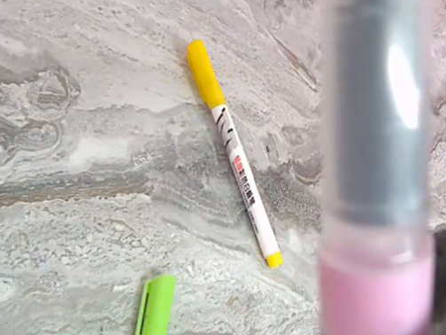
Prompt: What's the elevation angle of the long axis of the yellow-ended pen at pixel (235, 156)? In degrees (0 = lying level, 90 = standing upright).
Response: 1°

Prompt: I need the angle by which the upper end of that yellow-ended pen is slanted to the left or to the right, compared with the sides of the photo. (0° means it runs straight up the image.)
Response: left by 20°

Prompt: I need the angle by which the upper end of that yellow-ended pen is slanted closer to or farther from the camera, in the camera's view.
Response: farther by 10°

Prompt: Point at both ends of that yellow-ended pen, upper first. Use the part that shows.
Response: (193, 42) and (276, 266)

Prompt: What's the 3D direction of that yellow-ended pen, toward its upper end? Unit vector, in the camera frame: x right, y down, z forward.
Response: x=-0.36, y=-0.92, z=0.15

